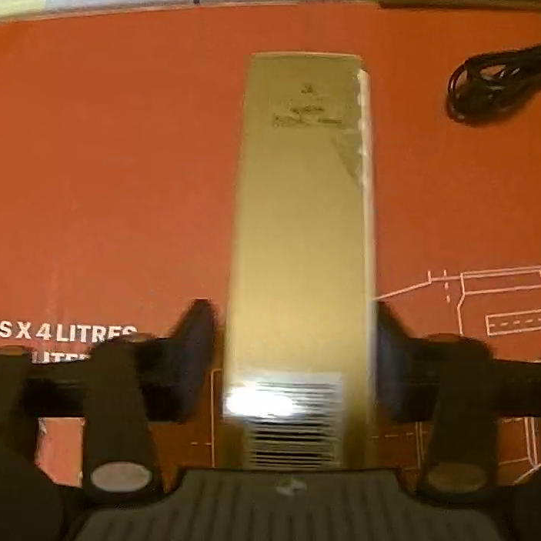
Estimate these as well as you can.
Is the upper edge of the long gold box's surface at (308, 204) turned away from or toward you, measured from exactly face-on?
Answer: Away from me
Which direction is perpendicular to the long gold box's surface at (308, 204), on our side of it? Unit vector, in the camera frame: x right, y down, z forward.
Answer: x=-0.03, y=-0.30, z=-0.95
